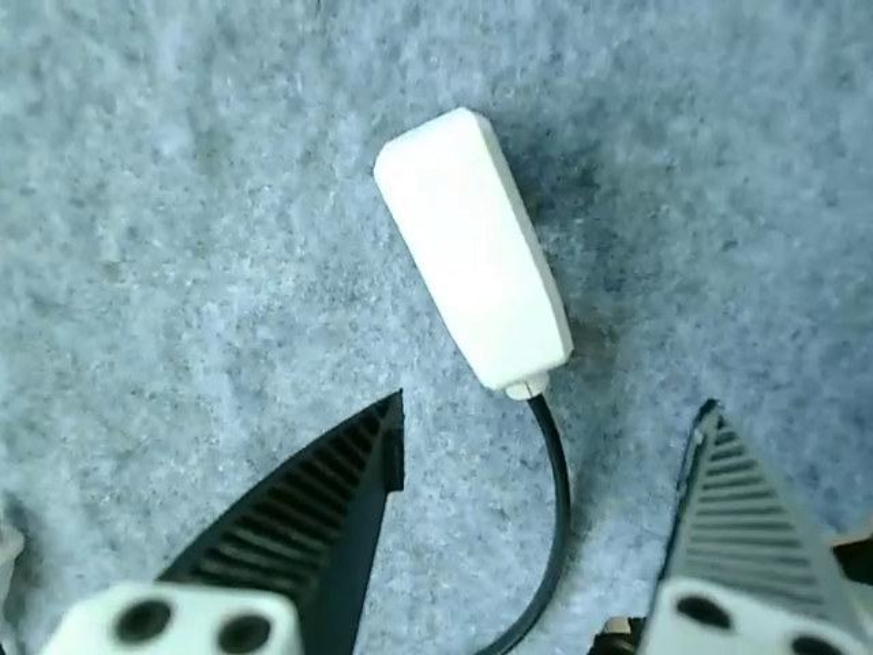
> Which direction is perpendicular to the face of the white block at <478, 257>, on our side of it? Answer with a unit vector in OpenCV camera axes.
(-0.17, 0.35, -0.92)
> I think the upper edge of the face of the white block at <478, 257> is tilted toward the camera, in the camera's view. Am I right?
yes
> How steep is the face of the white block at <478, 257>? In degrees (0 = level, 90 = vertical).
4 degrees
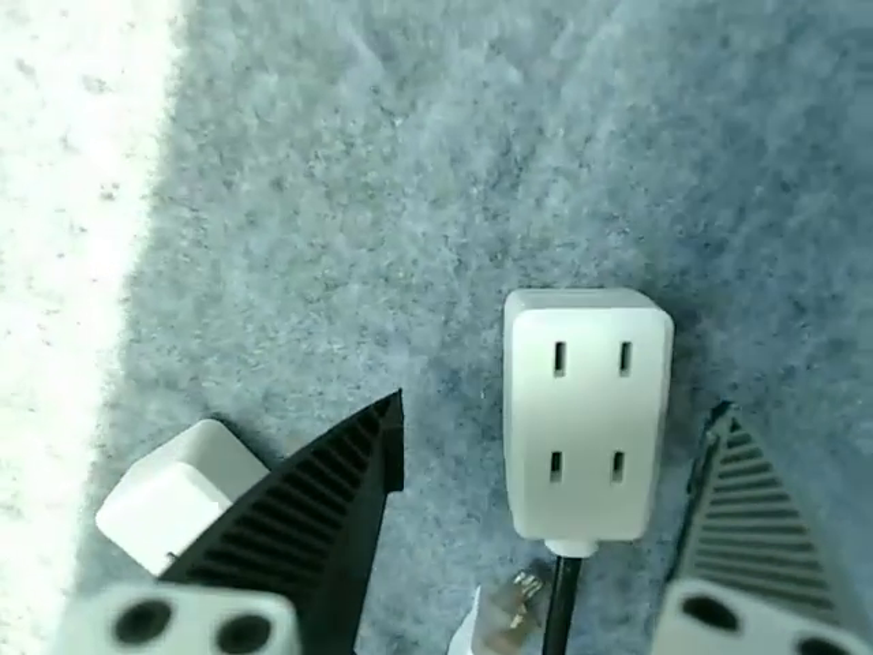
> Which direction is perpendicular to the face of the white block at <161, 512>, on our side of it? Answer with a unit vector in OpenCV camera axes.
(0.00, 0.39, -0.92)
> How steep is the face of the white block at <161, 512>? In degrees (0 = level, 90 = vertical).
3 degrees
